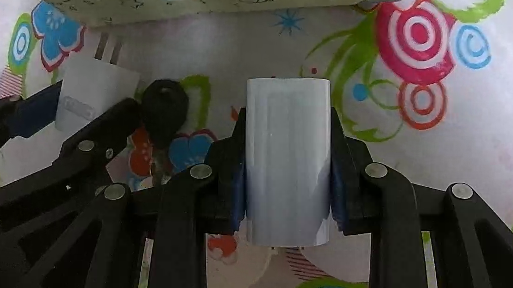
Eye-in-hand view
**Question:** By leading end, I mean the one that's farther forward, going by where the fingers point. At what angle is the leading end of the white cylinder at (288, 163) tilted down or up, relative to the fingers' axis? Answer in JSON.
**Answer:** {"direction": "up", "degrees": 58}

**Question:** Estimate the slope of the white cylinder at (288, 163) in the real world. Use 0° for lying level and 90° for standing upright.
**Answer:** 1 deg.

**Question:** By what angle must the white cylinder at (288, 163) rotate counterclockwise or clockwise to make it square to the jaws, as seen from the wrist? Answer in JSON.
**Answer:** {"turn": "clockwise", "degrees": 2}

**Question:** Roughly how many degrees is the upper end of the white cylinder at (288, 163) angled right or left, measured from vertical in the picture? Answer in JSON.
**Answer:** {"direction": "left", "degrees": 1}

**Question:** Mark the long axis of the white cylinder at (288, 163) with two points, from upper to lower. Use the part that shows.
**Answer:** (286, 78) and (290, 246)

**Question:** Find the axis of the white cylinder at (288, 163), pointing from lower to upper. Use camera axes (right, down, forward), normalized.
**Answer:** (-0.01, -1.00, -0.05)

